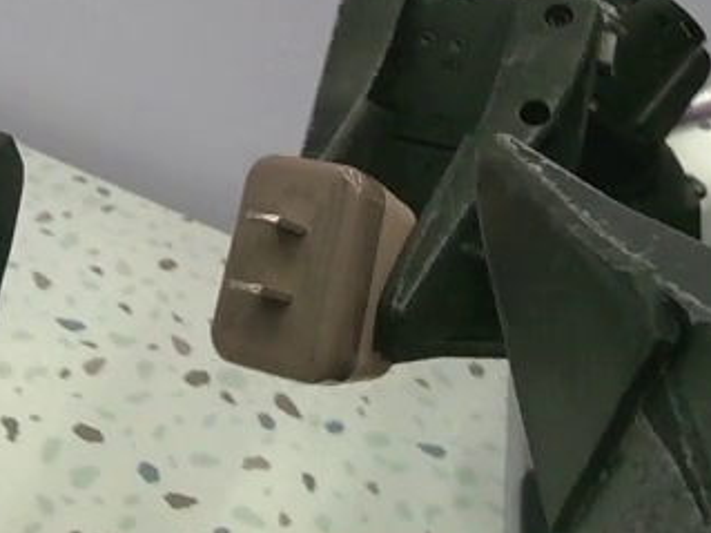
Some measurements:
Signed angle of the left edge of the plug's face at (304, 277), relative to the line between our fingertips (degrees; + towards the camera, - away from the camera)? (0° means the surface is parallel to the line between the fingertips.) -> -11
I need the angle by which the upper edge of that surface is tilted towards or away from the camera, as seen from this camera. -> away by 1 degree
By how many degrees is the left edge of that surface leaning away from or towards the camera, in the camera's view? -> away by 9 degrees
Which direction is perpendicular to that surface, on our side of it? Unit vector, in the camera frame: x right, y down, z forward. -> (-0.11, -0.03, -0.99)
